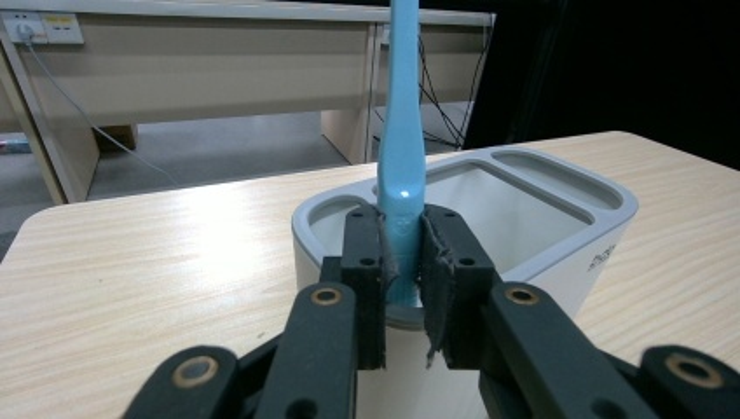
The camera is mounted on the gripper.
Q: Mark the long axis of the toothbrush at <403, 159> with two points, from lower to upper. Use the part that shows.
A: <403, 304> and <402, 0>
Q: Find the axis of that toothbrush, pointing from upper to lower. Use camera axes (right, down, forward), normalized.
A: x=0.02, y=0.98, z=0.20
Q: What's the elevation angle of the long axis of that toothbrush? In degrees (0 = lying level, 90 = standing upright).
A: 69°
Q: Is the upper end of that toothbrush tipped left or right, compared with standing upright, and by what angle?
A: 8° left
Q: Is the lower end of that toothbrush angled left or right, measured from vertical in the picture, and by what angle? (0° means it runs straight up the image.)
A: 0°
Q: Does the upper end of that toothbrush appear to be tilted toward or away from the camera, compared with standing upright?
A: away
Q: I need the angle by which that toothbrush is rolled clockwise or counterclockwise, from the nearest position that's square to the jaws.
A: 1° counterclockwise
